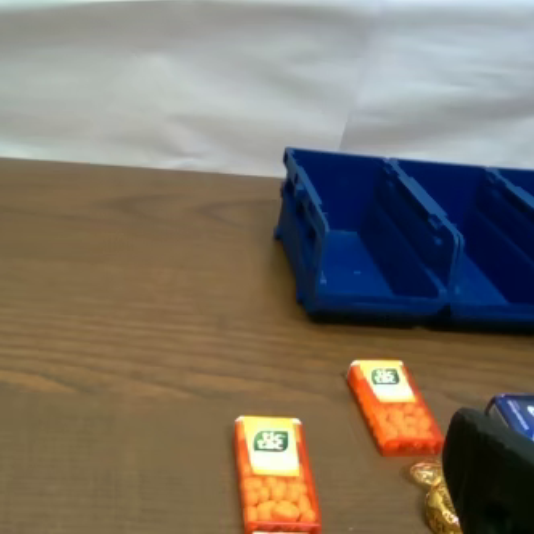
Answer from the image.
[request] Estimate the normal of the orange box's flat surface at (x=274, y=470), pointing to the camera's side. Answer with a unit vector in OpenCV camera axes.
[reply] x=0.15, y=-0.81, z=-0.57
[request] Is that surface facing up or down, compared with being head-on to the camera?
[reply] up
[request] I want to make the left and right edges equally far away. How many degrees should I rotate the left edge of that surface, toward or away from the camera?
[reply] turn it 12° away from the camera
